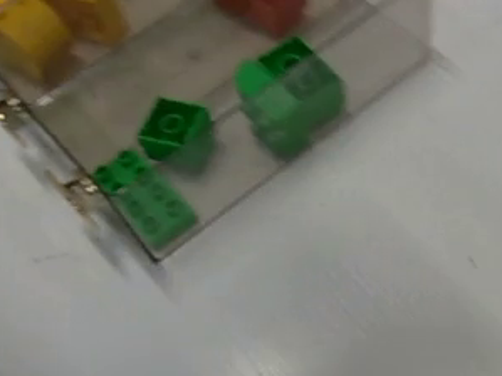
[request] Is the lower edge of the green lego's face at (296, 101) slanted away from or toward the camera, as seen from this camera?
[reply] Away from the camera
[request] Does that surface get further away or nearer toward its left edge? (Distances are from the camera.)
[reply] Nearer
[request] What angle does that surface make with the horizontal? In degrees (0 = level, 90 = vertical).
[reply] 89°
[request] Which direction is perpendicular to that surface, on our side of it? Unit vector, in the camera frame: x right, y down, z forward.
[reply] x=0.57, y=0.54, z=-0.62
